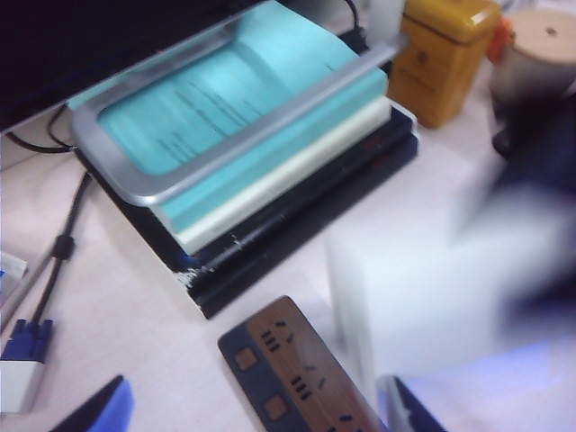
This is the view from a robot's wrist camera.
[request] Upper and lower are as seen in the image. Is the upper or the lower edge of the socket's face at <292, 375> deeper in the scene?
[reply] Upper
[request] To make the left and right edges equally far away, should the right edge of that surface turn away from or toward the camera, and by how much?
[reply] Turn it away from the camera by 2 deg
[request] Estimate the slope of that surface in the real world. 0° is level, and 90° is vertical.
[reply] 1 deg
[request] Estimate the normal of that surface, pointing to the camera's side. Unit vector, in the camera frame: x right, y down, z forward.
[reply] x=-0.04, y=-0.56, z=-0.83
